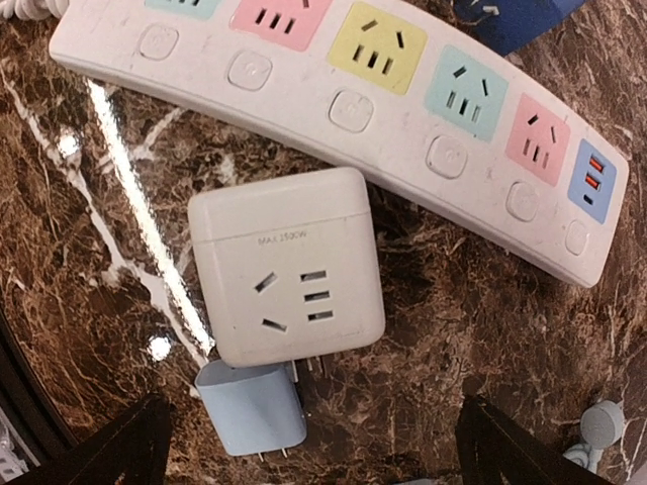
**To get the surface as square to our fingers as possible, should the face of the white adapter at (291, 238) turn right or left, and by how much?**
turn it left by 5°

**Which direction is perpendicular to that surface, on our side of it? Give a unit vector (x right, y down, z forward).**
x=0.10, y=0.12, z=-0.99

